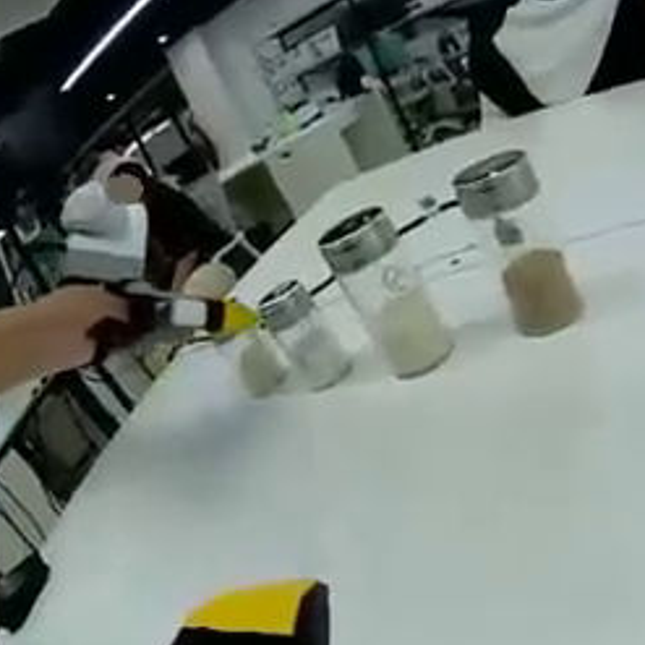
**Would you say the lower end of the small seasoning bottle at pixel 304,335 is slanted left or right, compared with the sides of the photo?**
Right.

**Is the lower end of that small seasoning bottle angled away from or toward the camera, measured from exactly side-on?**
Away.

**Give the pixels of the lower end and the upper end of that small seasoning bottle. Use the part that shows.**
334,383 and 275,287

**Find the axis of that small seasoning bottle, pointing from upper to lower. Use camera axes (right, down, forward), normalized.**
x=0.49, y=0.80, z=0.34

